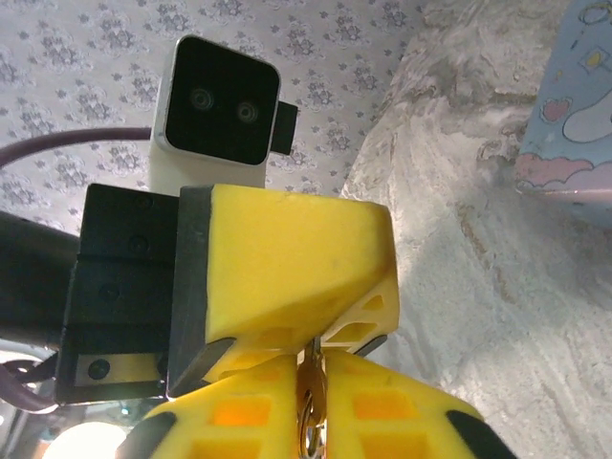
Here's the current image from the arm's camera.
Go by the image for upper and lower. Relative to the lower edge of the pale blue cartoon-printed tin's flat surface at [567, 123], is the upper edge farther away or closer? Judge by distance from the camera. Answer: Farther away
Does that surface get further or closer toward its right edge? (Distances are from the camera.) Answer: Closer
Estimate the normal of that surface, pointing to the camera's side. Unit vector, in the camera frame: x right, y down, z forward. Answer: [-0.88, -0.34, -0.33]
